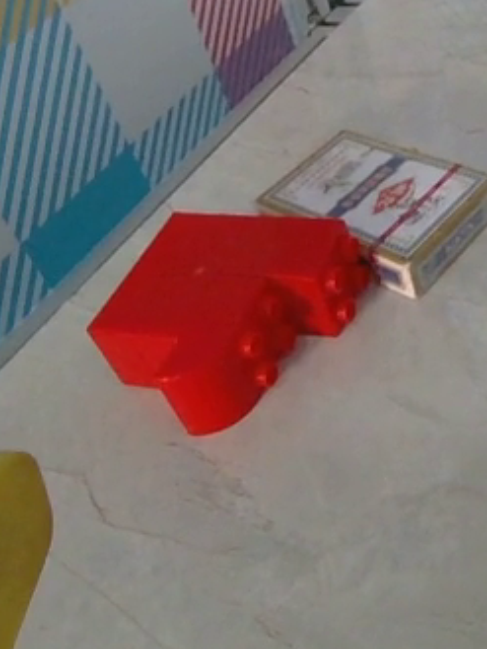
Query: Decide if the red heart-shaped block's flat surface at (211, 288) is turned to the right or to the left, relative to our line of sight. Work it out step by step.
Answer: Normal (right, down, forward): x=-0.31, y=-0.65, z=-0.69
Result: left
